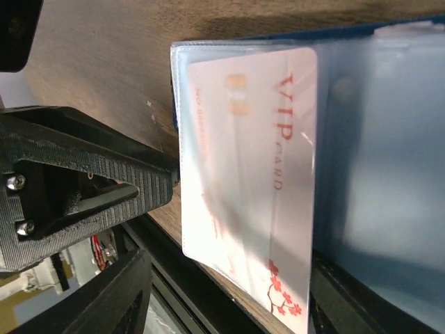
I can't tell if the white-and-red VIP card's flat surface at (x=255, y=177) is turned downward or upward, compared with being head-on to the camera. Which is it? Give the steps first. Normal (right, down, forward): [-0.74, 0.27, -0.62]
Result: down
